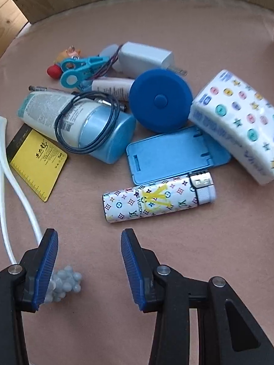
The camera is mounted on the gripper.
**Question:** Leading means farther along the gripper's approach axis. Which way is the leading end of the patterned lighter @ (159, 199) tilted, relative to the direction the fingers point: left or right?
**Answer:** Left.

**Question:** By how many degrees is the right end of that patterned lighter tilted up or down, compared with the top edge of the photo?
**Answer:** Up by 12°.

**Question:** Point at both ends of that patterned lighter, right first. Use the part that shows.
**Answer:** (214, 186) and (103, 210)

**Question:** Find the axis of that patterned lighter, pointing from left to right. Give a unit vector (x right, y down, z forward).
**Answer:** x=0.96, y=-0.22, z=-0.16

